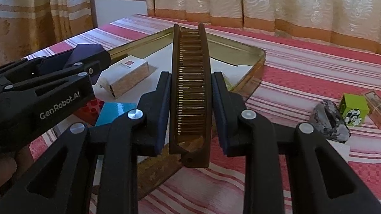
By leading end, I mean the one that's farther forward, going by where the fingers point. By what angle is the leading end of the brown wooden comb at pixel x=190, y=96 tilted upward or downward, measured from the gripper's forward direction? upward by 33°
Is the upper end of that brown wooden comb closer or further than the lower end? further
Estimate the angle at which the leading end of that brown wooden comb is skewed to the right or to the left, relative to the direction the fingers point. to the right by 1°
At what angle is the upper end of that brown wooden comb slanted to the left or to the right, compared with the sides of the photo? to the right by 1°
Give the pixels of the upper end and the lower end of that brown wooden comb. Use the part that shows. x=192, y=23 and x=189, y=167
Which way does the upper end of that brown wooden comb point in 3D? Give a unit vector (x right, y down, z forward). x=0.02, y=-0.95, z=0.32
